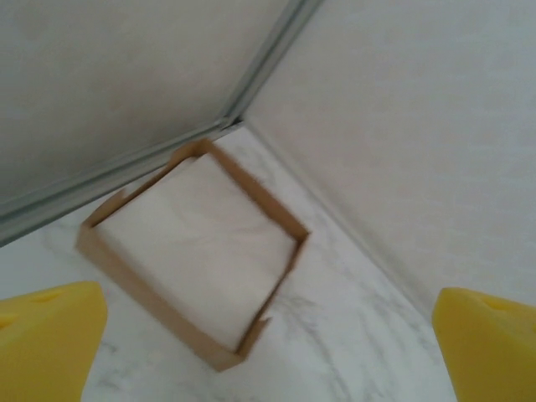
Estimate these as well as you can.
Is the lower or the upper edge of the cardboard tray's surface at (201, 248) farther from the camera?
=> The upper edge.
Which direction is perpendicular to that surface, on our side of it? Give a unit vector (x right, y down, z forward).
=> [0.53, -0.50, -0.68]
